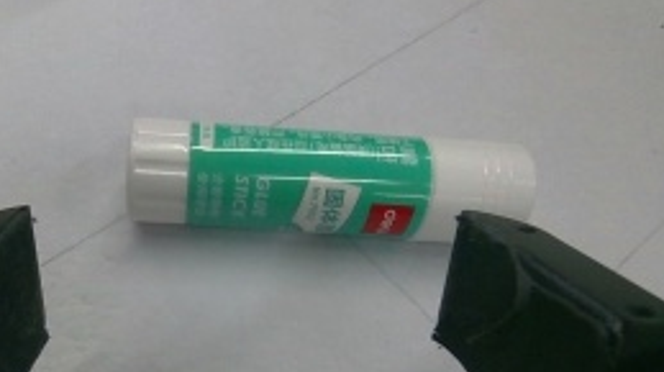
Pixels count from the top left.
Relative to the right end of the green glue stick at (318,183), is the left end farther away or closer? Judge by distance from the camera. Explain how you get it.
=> Ends: left (127,173); right (534,195)
Axis, right to left (right, down, forward): (-0.97, -0.07, -0.24)
Result: Closer
